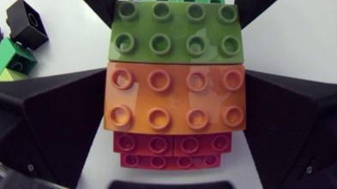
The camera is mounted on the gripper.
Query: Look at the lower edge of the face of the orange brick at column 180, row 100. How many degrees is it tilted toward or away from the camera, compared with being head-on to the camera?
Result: Away by 1 degree.
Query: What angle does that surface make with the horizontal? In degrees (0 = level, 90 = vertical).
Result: 3 degrees.
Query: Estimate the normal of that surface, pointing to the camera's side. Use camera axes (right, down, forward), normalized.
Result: x=-0.01, y=-0.01, z=-1.00
